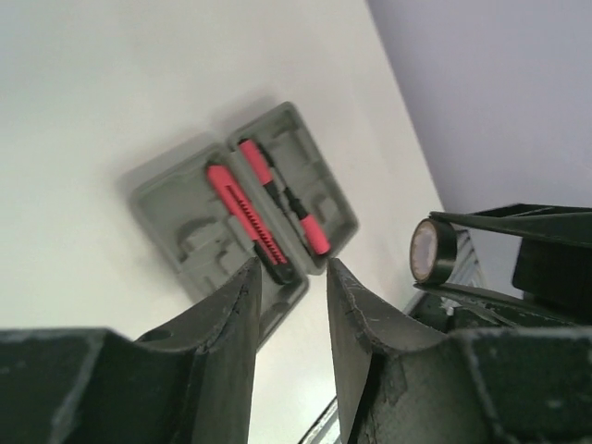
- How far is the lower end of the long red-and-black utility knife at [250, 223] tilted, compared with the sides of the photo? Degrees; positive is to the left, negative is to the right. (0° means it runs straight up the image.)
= -33
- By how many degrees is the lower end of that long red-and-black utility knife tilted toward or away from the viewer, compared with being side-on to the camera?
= 11° away.
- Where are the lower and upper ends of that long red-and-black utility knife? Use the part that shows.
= [289, 283] and [211, 162]
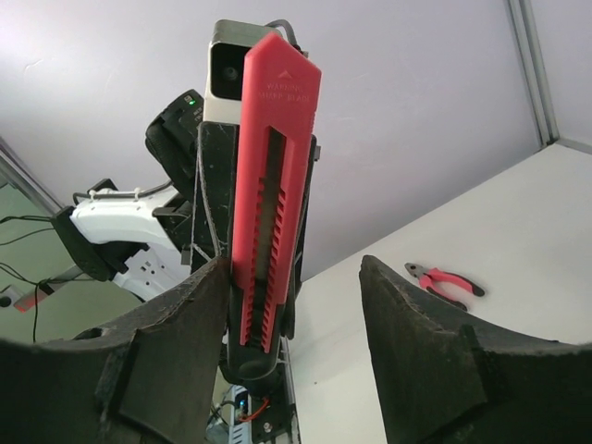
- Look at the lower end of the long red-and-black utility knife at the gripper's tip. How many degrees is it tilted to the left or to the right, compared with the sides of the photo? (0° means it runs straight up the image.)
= 7° left.
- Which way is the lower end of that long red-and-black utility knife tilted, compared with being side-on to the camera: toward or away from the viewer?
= Away.
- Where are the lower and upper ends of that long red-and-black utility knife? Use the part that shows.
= [248, 379] and [288, 35]
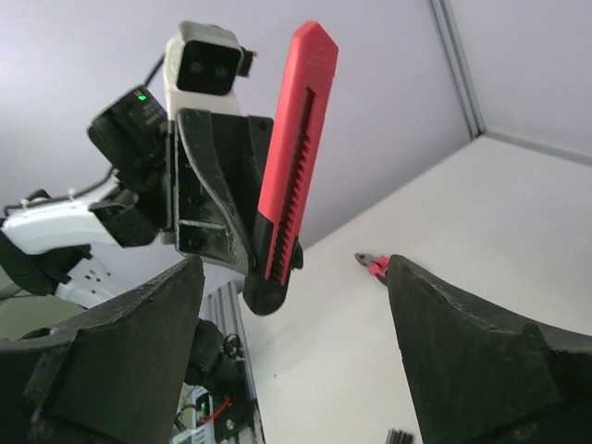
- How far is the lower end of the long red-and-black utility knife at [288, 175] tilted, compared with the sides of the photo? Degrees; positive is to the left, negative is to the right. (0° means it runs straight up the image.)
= 10
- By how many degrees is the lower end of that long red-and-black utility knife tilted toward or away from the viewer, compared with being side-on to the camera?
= 24° away.
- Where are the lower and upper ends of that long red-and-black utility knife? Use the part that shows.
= [263, 315] and [314, 22]
